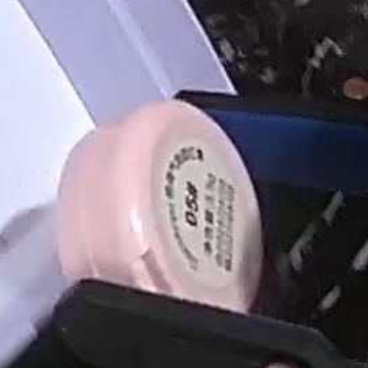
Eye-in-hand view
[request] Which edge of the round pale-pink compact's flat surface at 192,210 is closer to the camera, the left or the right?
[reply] Left.
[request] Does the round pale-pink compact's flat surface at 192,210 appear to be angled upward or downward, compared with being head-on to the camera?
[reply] Up.
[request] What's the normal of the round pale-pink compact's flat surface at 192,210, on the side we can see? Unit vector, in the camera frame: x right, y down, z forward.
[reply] x=0.76, y=-0.28, z=-0.58
